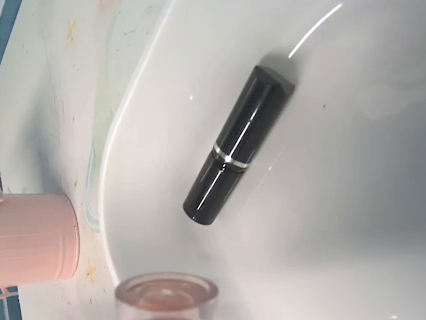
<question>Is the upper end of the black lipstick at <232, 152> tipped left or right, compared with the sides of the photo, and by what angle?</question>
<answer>Right by 31°.</answer>
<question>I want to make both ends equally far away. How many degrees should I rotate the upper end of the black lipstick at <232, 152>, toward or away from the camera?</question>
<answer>Turn it away from the camera by 25°.</answer>
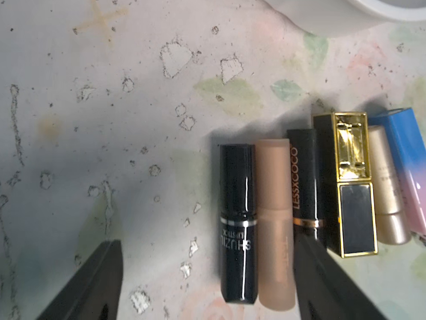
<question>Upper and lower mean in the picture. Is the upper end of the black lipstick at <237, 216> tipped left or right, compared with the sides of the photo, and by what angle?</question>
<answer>Right by 1°.</answer>
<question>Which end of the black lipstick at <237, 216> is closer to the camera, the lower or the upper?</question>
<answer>Upper.</answer>
